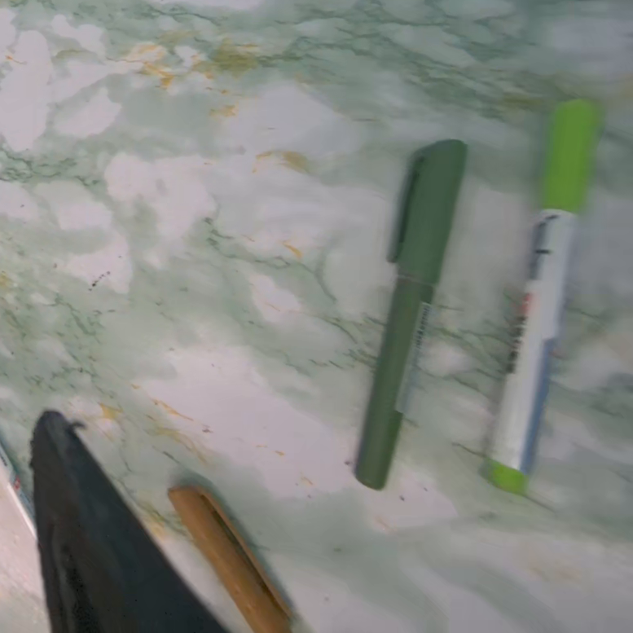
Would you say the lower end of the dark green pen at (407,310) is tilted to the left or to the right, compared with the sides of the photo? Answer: Left.
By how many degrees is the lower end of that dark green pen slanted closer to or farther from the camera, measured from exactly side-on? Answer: Closer by 7°.
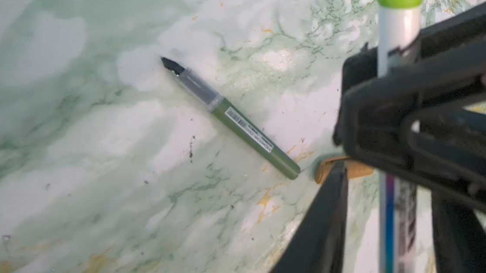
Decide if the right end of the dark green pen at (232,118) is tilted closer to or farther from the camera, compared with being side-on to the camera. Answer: Farther.
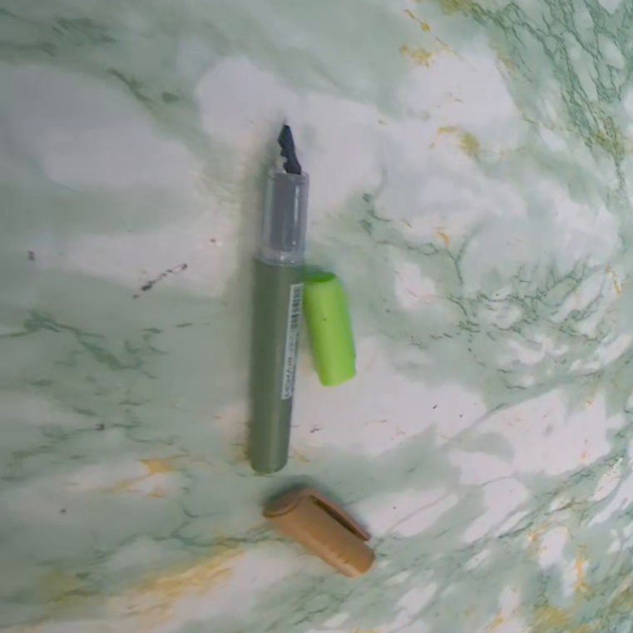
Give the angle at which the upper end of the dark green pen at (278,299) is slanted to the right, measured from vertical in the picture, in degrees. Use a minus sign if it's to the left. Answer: 4
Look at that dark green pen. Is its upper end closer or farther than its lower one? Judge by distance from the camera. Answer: Closer.
